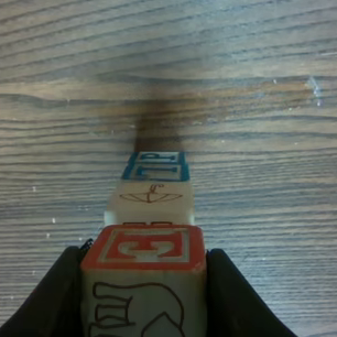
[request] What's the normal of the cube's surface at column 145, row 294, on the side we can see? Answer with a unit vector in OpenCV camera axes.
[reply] (0.00, 0.11, -0.99)
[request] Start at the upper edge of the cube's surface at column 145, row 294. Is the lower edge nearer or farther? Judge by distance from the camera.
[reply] farther
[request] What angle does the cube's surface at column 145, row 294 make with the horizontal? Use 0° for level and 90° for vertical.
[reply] 9 degrees
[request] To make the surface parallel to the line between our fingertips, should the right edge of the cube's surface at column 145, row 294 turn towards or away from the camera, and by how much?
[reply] turn it 1 degree away from the camera
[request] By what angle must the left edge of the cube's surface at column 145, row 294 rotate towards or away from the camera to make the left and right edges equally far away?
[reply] turn it 4 degrees towards the camera
